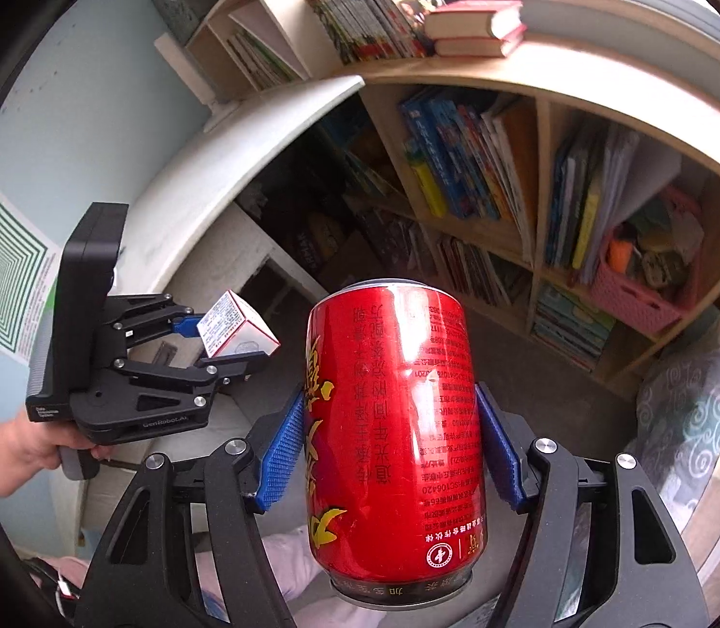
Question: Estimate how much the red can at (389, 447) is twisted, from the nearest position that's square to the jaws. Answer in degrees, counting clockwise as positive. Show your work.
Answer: Ends: upper (378, 280); lower (402, 608)
Axis, lower to upper (right, down, forward): (-0.02, -0.88, 0.47)
Fingers: (0.10, -0.25, 0.96)
Result: -6

